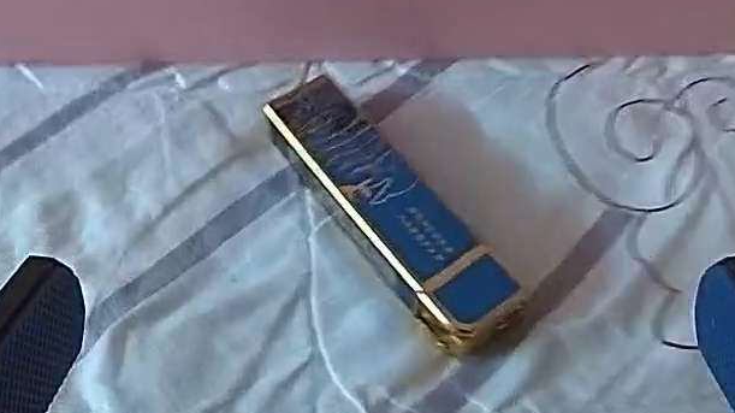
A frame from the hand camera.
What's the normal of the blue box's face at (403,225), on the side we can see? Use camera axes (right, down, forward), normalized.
x=-0.08, y=-0.45, z=-0.89
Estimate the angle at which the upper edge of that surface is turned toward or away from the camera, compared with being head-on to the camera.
25 deg away from the camera
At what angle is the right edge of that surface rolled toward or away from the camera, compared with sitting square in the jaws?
5 deg toward the camera
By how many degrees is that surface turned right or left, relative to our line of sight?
3 deg left
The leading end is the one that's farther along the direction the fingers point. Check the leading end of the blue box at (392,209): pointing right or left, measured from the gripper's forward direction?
left
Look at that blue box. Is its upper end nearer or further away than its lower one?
further away
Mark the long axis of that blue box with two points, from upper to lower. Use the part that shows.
(287,84) and (500,331)
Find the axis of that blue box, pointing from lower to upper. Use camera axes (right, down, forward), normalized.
x=-0.58, y=-0.70, z=0.41
